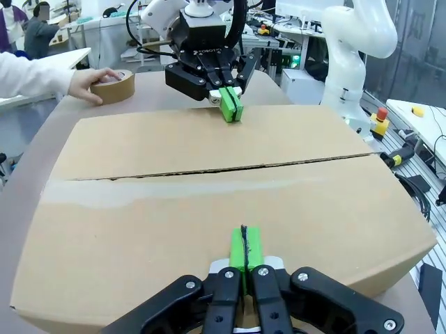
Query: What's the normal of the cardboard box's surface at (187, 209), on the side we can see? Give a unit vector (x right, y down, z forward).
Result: x=0.04, y=-0.77, z=-0.64
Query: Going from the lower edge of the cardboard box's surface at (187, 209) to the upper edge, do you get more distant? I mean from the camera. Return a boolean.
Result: True
